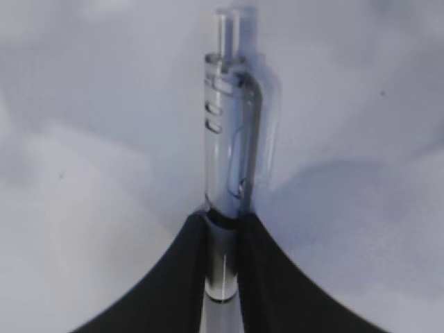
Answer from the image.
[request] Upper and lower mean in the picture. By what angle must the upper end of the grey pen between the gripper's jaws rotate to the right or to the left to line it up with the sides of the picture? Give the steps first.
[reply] Ends: upper (233,10); lower (222,301)
Result: Turn it 2 deg left
